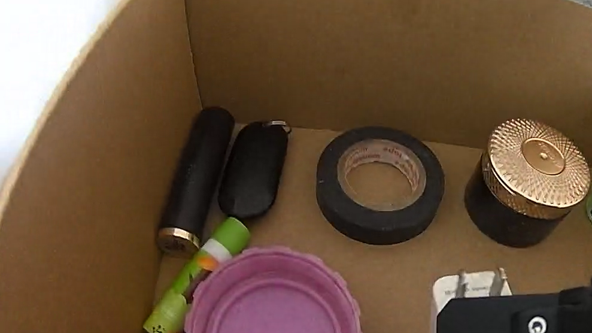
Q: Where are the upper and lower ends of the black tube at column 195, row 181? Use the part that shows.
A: column 222, row 108 and column 174, row 256
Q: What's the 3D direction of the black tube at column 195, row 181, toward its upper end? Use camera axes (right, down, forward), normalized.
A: [0.15, -0.77, 0.62]
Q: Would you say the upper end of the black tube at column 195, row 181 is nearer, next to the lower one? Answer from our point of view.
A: no
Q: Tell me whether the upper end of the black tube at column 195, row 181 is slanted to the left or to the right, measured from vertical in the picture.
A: right
